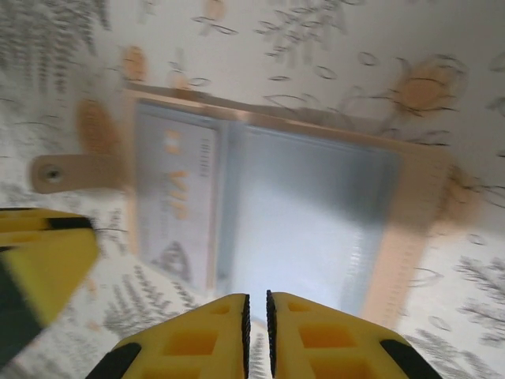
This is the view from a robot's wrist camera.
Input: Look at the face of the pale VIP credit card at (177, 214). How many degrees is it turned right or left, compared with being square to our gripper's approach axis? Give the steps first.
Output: Normal (right, down, forward): [-0.58, 0.22, -0.79]
Fingers: [0.00, -0.42, 0.91]
Result: 35 deg left
